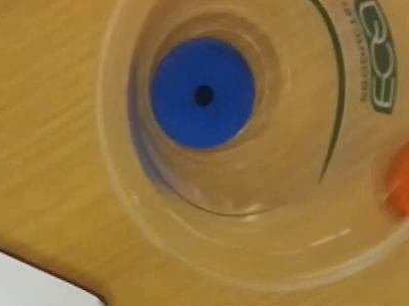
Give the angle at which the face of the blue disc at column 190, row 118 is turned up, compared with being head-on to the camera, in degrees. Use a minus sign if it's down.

-4

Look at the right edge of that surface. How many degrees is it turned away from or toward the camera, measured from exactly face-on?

away by 6 degrees

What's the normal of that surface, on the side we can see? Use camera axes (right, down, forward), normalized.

[0.13, 0.12, -0.98]

